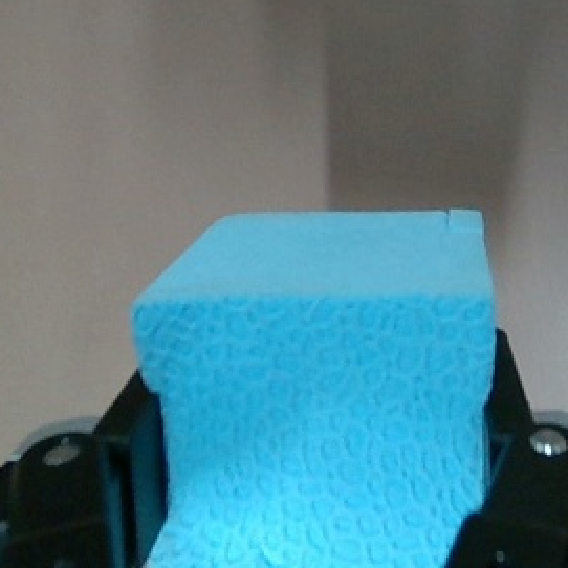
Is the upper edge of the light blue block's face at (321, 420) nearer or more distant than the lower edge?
Nearer.
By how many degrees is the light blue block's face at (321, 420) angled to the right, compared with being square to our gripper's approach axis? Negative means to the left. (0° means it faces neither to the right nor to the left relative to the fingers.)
-3
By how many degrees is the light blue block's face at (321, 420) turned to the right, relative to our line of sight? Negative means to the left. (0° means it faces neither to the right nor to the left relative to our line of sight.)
-8
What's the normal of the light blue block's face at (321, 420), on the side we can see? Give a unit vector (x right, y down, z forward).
(-0.17, 0.27, -0.95)
